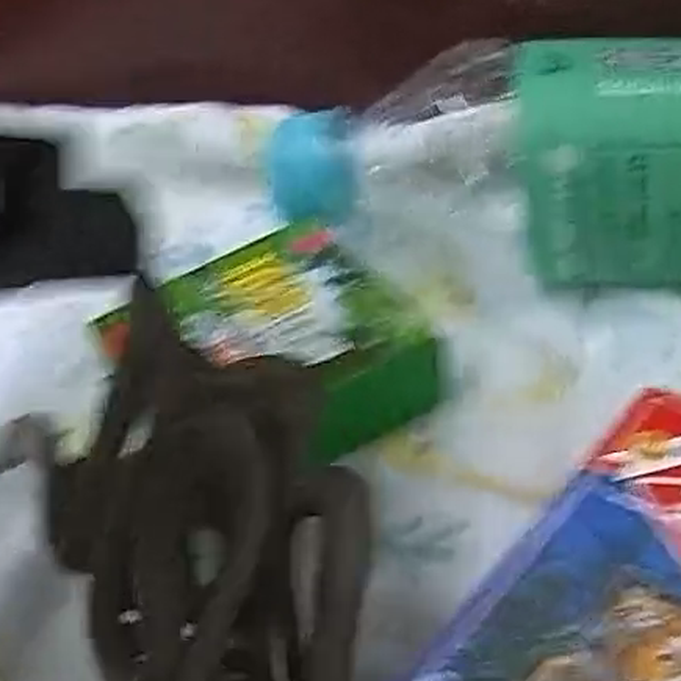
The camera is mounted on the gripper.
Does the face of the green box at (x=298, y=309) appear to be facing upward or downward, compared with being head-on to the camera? Up.
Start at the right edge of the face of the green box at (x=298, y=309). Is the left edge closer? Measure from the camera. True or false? False.
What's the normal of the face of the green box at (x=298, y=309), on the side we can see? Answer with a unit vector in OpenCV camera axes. [-0.17, -0.75, -0.64]
